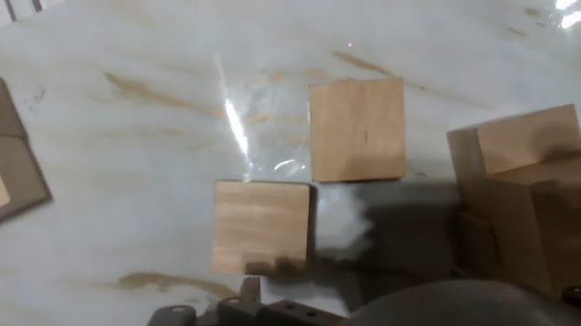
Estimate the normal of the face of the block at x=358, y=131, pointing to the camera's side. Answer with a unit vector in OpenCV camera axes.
[-0.04, 0.03, -1.00]
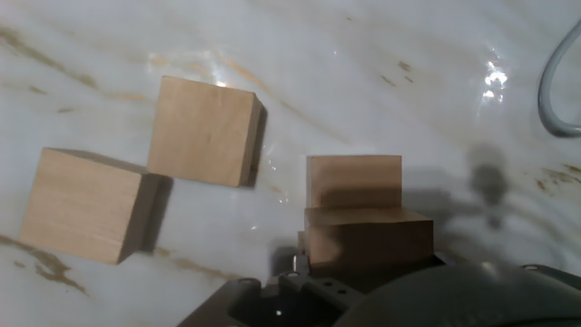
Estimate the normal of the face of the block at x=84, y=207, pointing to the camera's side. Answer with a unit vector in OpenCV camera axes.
[0.05, 0.04, -1.00]
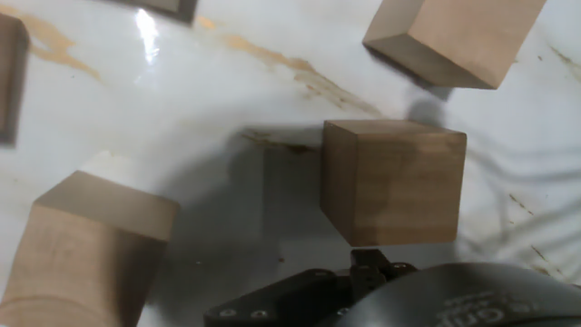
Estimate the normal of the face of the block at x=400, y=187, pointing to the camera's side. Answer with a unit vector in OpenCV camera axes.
[0.19, 0.20, -0.96]
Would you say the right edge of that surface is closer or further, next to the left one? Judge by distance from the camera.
further
